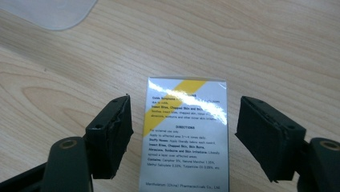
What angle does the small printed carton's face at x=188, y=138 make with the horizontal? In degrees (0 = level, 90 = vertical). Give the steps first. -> Normal (right, down, forward): [-0.02, -0.19, -0.98]
Up: [0.03, -0.22, -0.97]
Result: 3°
